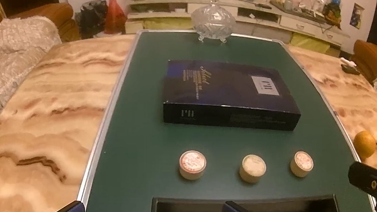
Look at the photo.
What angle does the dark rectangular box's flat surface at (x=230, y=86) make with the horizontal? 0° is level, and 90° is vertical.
1°
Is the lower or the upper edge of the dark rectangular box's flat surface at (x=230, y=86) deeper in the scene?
The upper edge
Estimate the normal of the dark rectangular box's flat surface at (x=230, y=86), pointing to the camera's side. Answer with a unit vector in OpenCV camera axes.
(0.06, -0.76, -0.65)
